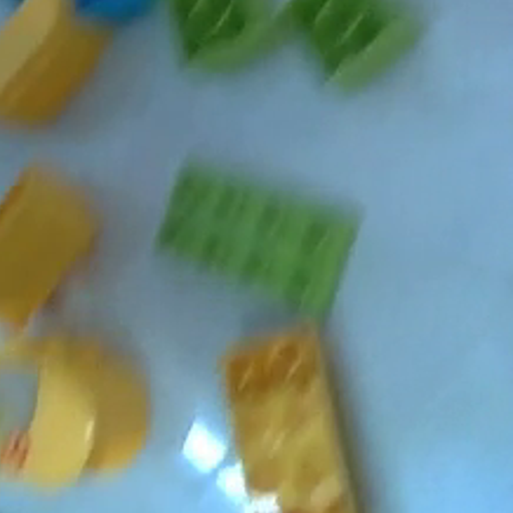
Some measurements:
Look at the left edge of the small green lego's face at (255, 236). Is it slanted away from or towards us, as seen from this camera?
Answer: away from us
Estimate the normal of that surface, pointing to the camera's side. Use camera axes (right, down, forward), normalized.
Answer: x=-0.40, y=-0.08, z=-0.91
